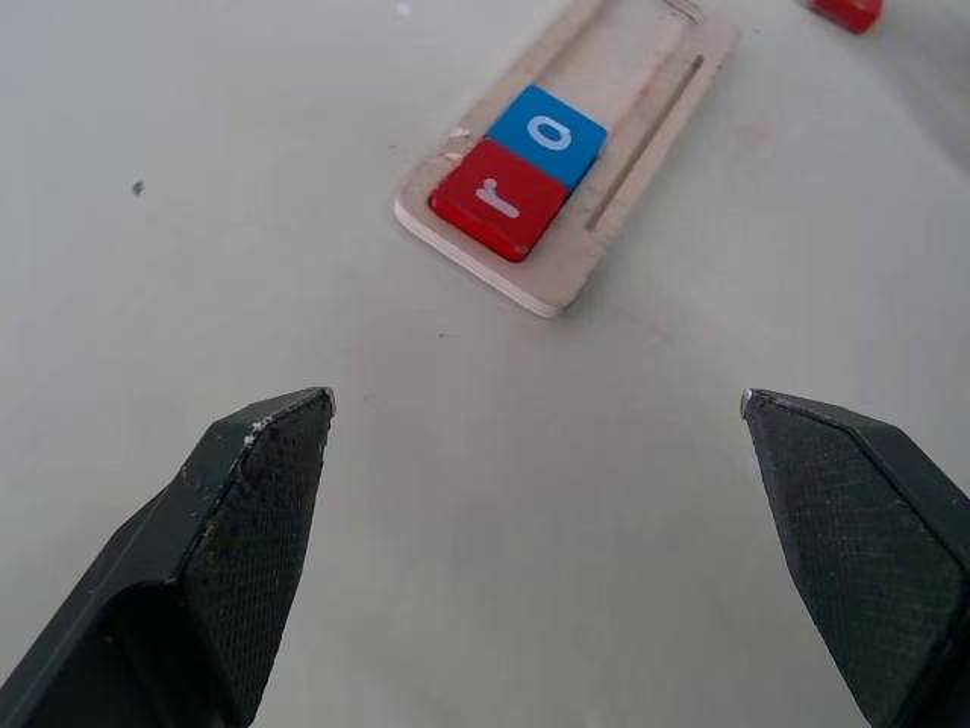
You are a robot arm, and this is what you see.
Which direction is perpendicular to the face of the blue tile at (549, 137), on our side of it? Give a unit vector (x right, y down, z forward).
(0.26, -0.41, -0.88)

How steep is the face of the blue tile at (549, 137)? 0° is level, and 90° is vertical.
1 degree.

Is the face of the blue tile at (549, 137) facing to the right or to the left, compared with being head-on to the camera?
To the right.

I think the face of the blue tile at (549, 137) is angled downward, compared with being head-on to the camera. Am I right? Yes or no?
No.

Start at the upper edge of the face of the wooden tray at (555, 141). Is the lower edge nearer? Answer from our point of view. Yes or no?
Yes.

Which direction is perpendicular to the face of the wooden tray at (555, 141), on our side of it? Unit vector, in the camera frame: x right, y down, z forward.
(0.26, -0.42, -0.87)

